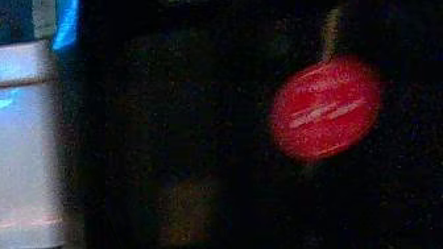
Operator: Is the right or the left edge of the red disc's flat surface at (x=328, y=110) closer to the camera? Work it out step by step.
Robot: Normal (right, down, forward): (0.22, 0.10, -0.97)
Result: The left edge
